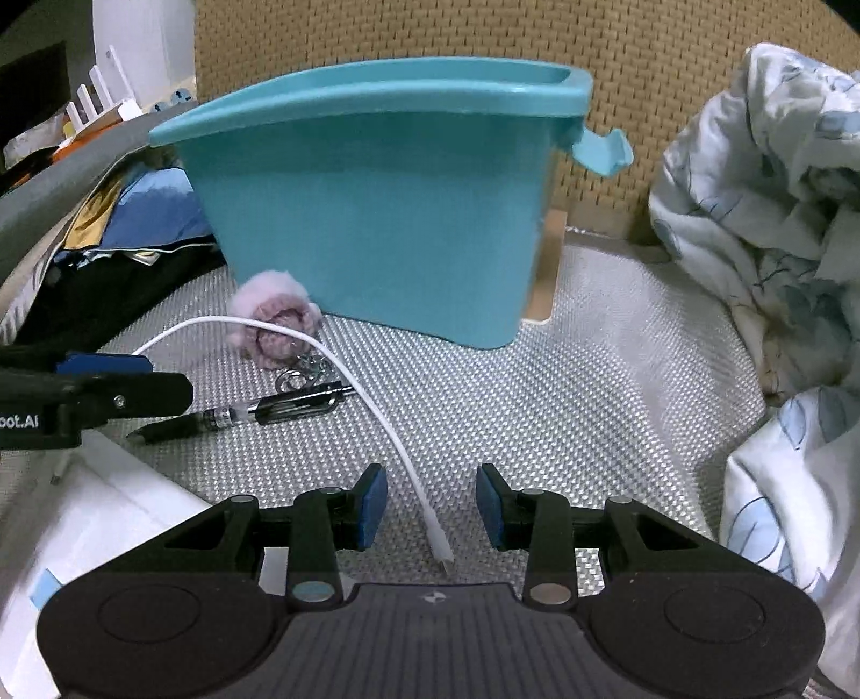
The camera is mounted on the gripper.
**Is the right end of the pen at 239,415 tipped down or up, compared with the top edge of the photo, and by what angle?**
Up by 11°.

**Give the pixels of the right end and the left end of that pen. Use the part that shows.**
354,392 and 126,438

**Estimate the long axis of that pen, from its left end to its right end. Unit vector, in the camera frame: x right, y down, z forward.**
(0.97, -0.18, 0.17)

